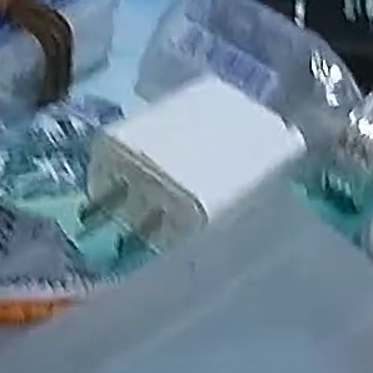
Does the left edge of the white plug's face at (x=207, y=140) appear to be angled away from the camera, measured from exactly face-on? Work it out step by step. Normal (right, down, forward): [0.21, -0.71, -0.68]
Result: No.
